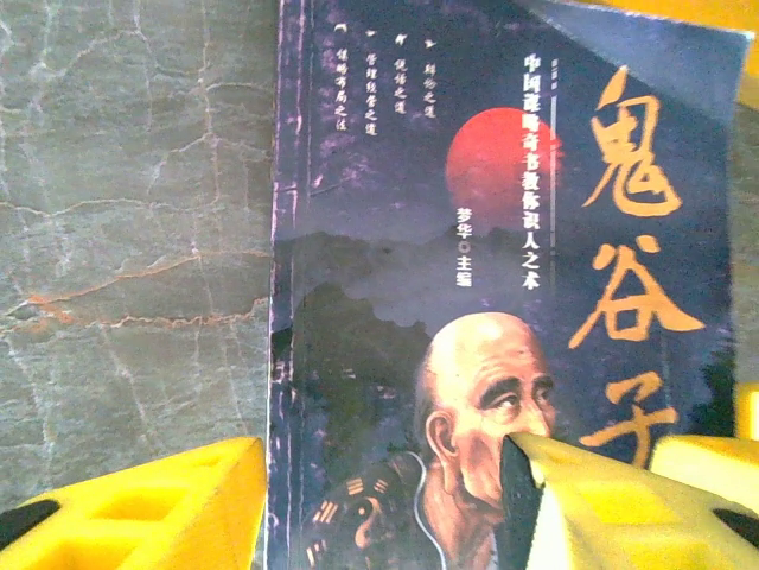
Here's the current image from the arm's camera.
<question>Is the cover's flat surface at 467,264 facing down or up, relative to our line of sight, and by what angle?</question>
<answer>up by 5°</answer>
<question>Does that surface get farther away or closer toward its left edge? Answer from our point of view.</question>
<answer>closer</answer>
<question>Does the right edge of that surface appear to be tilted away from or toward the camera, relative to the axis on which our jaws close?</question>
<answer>away</answer>
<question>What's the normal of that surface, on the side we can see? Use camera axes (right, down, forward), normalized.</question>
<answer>x=0.30, y=-0.03, z=-0.95</answer>
